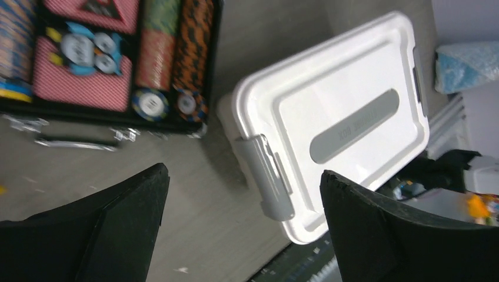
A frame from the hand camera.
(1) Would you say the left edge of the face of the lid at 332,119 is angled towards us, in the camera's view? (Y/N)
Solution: Y
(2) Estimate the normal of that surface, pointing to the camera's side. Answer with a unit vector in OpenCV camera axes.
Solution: (0.44, 0.10, -0.89)
